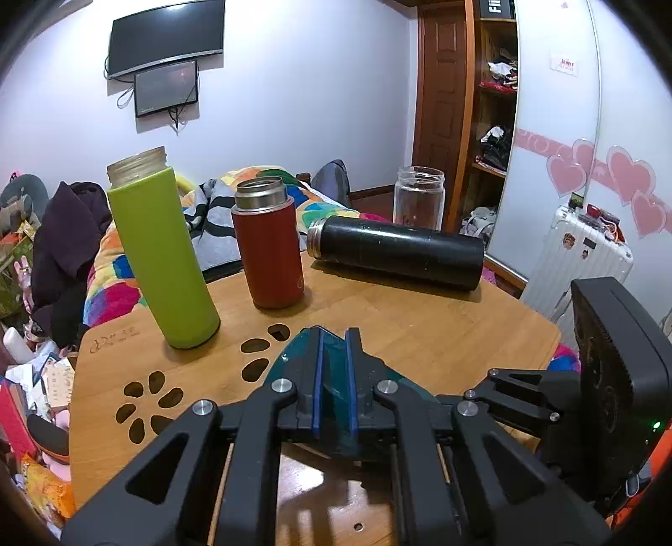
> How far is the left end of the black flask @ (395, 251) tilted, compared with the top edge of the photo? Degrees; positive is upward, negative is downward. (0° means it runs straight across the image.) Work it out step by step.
Ends: left (307, 235); right (482, 270)
Result: 11
